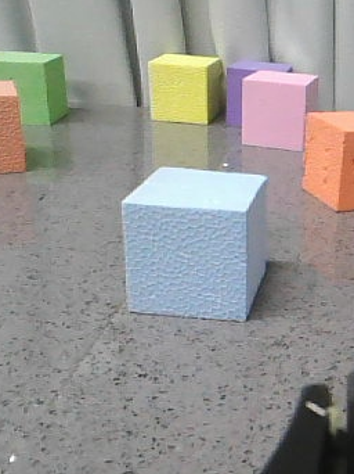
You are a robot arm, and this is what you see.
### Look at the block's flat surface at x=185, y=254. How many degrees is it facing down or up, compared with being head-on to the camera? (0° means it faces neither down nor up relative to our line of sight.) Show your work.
Normal (right, down, forward): x=-0.26, y=0.38, z=-0.89
Result: Down by 24°.

